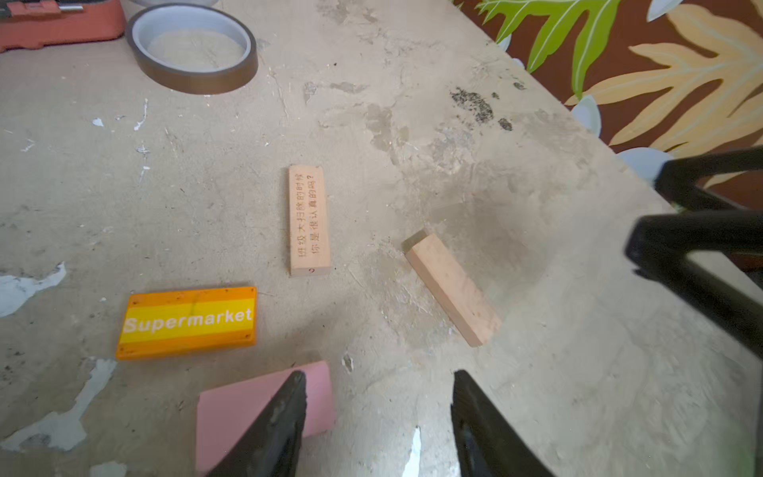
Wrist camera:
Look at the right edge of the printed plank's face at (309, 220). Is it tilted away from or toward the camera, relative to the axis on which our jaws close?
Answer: Away.
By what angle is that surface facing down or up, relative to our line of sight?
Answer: 30° up.
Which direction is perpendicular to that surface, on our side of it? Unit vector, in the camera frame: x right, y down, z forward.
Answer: (0.27, -0.45, -0.85)
